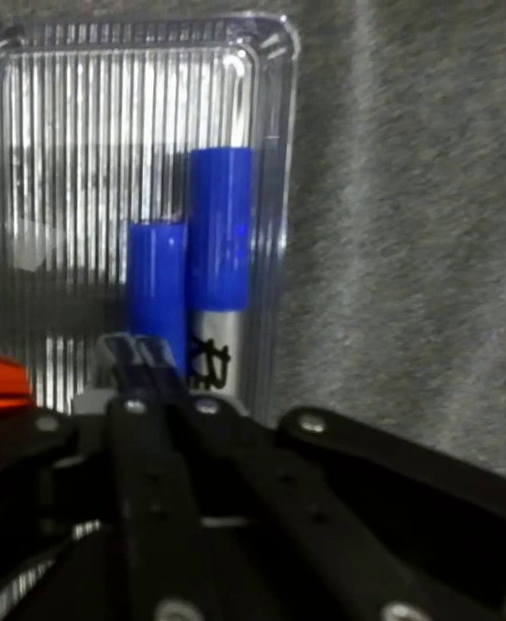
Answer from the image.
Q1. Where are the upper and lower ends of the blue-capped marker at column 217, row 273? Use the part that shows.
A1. column 218, row 147 and column 215, row 395

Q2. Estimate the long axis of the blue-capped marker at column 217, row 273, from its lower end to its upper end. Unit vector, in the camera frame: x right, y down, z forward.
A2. x=0.02, y=-0.99, z=-0.14

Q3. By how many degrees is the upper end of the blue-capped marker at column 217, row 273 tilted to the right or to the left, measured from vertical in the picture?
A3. 1 degree right

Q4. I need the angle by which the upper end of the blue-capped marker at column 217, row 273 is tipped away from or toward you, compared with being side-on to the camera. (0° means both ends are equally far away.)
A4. 5 degrees toward

